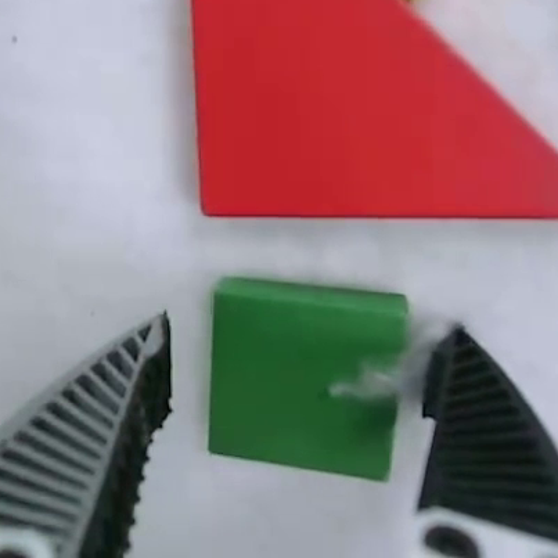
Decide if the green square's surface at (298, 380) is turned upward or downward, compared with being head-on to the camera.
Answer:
Downward.
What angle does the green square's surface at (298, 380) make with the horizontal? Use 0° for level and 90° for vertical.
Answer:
3°.
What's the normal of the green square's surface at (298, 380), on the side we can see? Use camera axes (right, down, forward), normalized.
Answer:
(-0.09, 0.41, -0.91)
